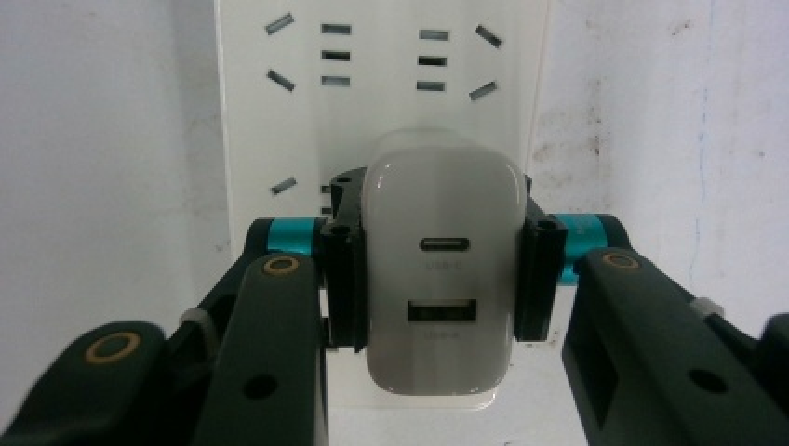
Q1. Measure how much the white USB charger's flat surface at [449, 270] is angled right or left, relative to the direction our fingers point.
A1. 0°

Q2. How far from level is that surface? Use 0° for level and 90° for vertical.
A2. 3°

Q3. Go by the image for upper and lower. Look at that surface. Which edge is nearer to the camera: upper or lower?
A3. Upper

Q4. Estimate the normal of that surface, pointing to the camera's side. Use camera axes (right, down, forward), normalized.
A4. (0.01, 0.24, -0.97)

